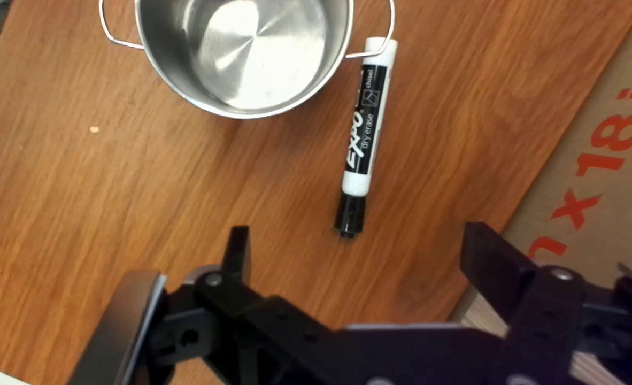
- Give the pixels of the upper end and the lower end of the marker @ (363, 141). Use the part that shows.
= (382, 36) and (346, 238)
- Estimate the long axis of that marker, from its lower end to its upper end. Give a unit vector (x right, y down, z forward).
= [0.14, -0.96, -0.24]
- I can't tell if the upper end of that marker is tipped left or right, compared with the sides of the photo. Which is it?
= right
